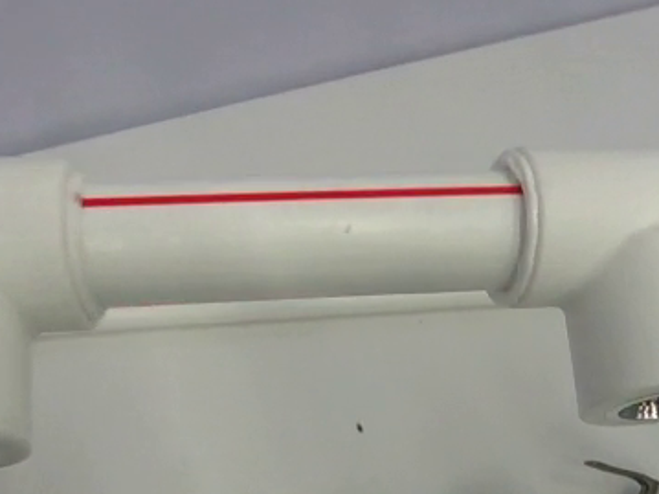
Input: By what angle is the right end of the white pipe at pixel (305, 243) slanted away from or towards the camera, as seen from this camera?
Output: 3° away
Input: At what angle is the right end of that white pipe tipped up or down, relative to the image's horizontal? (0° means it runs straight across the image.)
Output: 3° up
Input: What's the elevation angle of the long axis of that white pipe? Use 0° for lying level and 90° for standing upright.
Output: 1°
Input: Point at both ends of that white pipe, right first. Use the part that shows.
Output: (521, 234) and (83, 254)
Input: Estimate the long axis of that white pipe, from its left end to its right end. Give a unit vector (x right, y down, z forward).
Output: [1.00, -0.05, 0.08]
